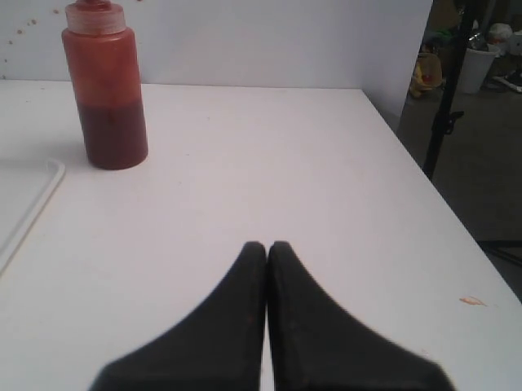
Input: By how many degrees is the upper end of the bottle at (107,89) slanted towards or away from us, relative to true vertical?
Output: away from us by 1°
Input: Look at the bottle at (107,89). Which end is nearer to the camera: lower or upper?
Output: the upper end
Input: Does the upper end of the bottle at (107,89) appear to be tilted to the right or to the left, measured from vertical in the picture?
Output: to the left
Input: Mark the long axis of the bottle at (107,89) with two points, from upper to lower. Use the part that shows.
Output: (91,0) and (122,168)
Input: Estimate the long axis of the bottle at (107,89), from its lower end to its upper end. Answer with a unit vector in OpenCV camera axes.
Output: [0.03, -0.82, -0.58]
